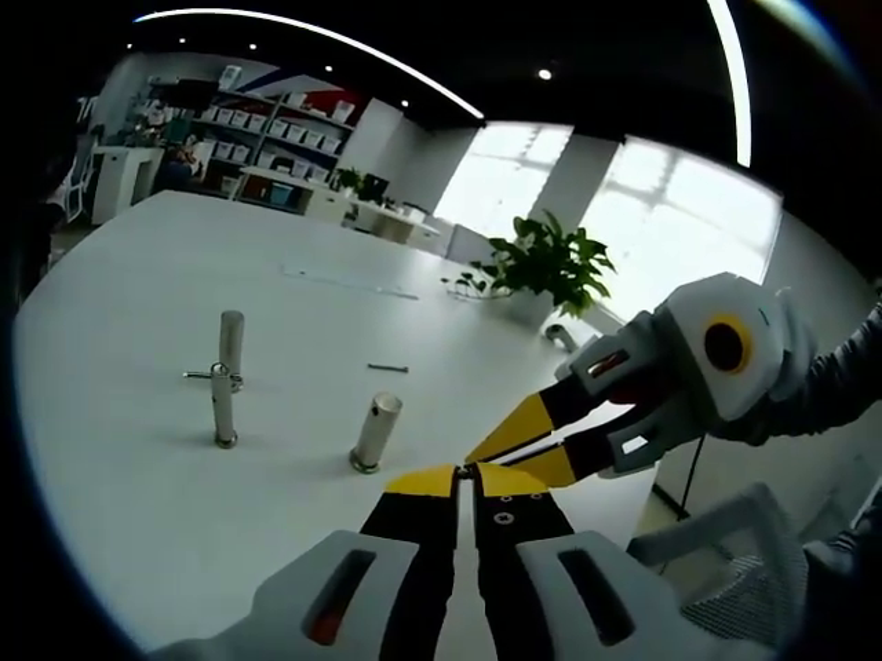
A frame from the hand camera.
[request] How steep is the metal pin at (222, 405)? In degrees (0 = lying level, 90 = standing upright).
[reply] 89°
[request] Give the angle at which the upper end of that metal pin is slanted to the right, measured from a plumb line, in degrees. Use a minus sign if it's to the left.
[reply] -1
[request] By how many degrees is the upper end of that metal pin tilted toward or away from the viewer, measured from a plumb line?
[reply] 0°
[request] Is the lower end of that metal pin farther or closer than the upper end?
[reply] Farther
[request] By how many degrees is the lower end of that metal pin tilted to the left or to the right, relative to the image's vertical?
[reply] To the right by 5°
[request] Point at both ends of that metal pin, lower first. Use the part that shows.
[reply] (227, 448) and (220, 362)
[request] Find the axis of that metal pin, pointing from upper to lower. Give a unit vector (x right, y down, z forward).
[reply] (-0.40, 0.85, 0.35)
